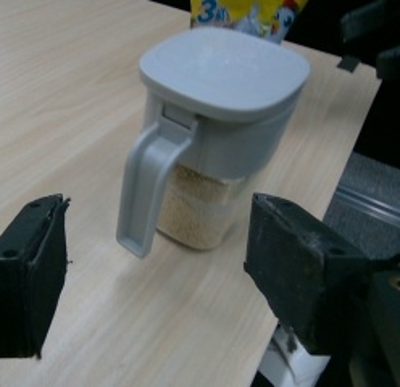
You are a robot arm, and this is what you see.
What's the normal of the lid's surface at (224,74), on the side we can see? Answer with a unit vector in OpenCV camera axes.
[0.21, -0.66, -0.72]
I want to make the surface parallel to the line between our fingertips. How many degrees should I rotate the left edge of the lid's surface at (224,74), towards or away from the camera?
Turn it 4° away from the camera.
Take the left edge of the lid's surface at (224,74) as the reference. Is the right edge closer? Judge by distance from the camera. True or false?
False.
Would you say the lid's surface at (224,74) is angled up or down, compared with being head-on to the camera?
Up.
